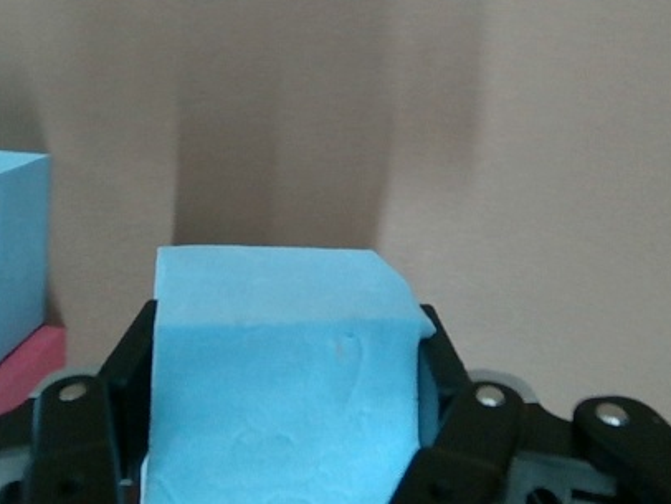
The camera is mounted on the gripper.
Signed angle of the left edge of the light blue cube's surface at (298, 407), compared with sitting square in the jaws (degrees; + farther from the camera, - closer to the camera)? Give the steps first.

Normal (right, down, forward): x=0.26, y=0.14, z=-0.95
Line between the fingertips: x=1.00, y=-0.02, z=0.00
Result: -15

